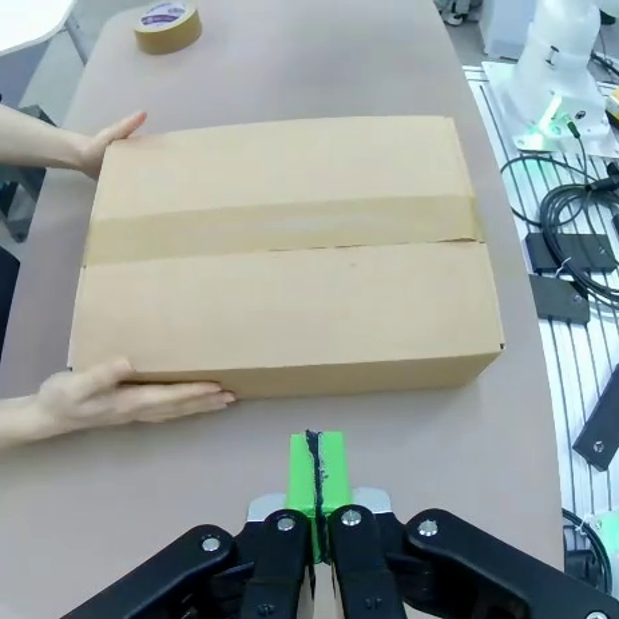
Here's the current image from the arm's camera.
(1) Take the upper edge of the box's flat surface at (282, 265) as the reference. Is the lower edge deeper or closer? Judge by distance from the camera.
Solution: Closer
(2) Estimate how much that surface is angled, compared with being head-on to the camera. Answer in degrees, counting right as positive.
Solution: -5
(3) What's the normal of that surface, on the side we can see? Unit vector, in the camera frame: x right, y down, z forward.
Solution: x=-0.03, y=-0.41, z=-0.91
